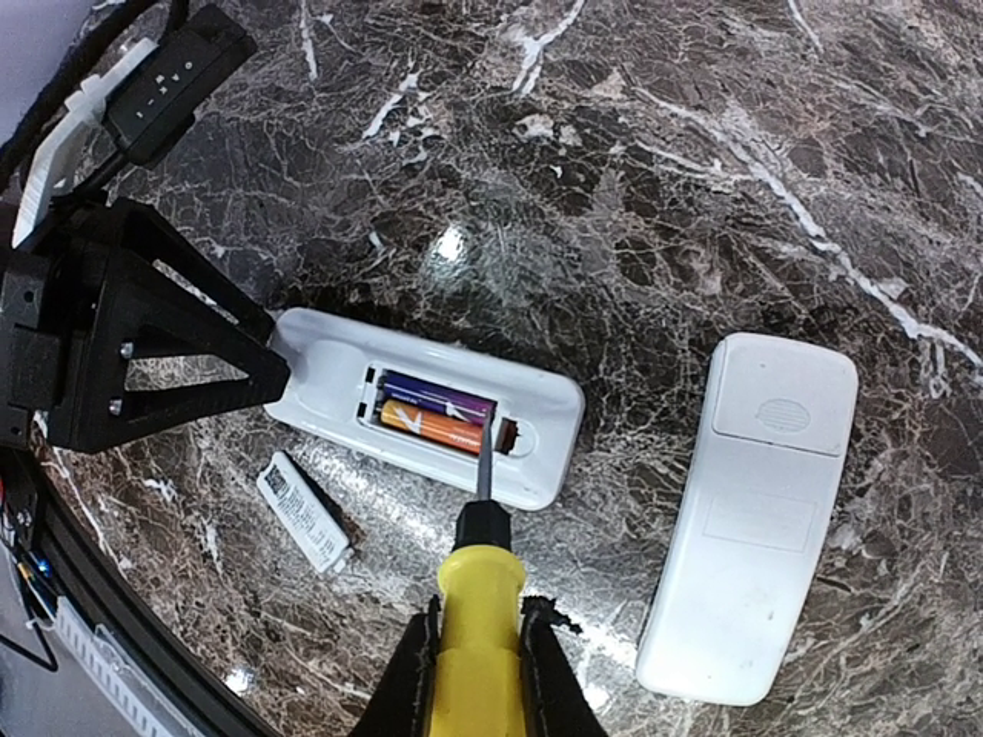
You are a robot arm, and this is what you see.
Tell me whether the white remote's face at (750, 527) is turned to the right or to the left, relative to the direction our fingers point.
To the left.
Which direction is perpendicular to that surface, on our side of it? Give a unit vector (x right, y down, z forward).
x=-0.28, y=-0.05, z=-0.96
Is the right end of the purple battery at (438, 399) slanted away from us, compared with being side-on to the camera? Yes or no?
No.
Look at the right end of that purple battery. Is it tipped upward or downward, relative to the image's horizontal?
Downward.
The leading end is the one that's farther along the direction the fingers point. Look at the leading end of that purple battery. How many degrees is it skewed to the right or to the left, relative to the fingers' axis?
To the left by 68 deg.
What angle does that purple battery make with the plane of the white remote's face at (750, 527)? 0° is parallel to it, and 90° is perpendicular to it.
1 deg.
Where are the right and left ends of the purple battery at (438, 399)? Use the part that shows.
(492, 415) and (383, 382)
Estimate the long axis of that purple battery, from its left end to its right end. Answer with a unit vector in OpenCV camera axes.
x=0.93, y=0.25, z=-0.27
